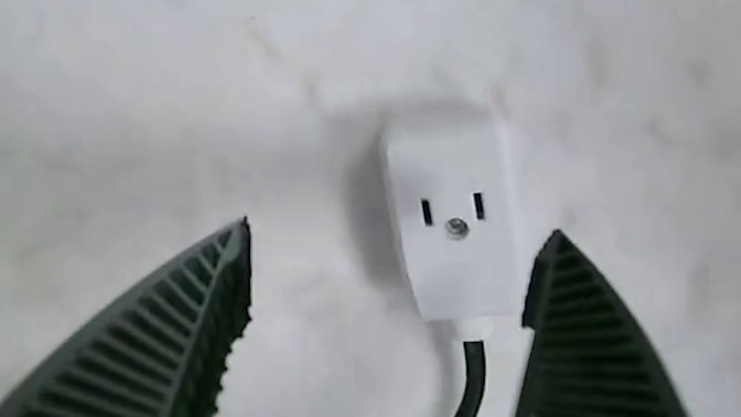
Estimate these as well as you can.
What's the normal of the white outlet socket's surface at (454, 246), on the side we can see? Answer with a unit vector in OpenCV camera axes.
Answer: [0.03, 0.42, -0.90]
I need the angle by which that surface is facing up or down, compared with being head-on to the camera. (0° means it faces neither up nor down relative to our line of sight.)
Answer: 28° down
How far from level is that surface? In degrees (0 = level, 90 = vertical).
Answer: 3°
